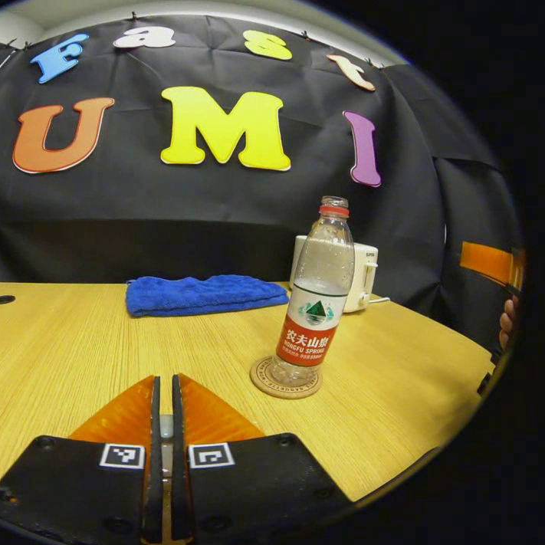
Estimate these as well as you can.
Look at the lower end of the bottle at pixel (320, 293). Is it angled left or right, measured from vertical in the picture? left
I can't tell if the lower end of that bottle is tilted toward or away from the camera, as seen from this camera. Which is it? away from the camera
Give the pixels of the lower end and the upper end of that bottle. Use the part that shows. (284, 385) and (336, 197)
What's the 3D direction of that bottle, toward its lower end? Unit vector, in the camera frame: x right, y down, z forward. [-0.20, 0.98, 0.08]
